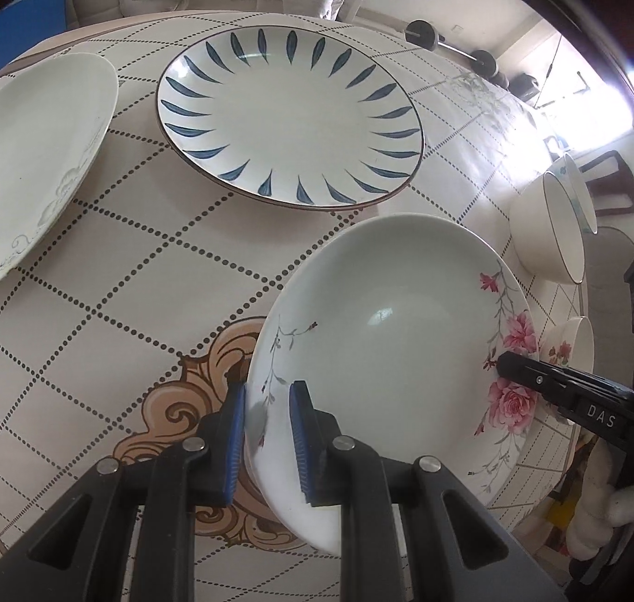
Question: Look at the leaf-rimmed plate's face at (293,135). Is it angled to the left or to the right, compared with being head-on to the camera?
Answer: To the right

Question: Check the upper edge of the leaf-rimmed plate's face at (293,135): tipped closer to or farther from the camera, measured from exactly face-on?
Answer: Farther from the camera

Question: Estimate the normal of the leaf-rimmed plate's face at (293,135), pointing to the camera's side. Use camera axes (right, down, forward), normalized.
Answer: (0.30, -0.10, -0.95)

